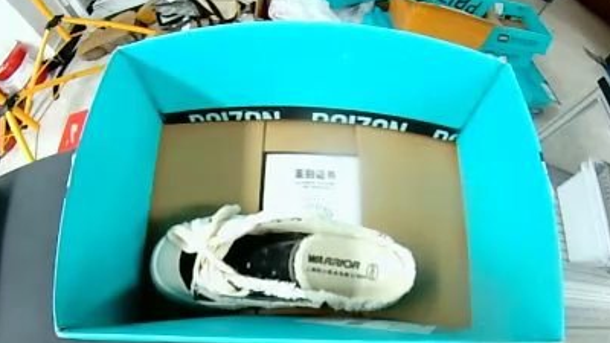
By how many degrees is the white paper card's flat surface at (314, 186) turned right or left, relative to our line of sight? right by 2 degrees
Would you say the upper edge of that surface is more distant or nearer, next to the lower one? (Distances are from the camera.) more distant
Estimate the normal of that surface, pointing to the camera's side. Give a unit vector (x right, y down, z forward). (0.00, -0.44, -0.90)
